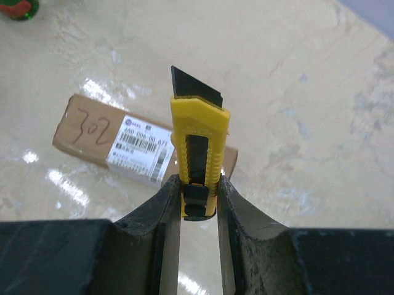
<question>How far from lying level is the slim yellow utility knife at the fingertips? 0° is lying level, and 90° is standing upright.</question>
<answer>58°</answer>
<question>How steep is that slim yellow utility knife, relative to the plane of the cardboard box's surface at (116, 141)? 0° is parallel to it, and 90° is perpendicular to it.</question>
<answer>58°</answer>
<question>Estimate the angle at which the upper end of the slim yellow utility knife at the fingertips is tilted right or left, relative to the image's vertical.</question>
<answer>left by 2°</answer>
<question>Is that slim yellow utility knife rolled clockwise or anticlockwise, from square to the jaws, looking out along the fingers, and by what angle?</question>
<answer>anticlockwise by 1°</answer>
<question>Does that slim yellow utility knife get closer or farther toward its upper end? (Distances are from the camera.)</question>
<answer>closer</answer>
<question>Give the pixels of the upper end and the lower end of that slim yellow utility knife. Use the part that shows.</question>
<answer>(196, 65) and (201, 219)</answer>
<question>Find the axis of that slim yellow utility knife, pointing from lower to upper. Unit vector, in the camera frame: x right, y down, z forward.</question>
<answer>[-0.03, -0.65, -0.76]</answer>
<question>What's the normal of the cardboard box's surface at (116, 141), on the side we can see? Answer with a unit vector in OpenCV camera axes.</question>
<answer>[0.07, -0.16, -0.98]</answer>
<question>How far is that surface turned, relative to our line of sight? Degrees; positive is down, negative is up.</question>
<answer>-11</answer>
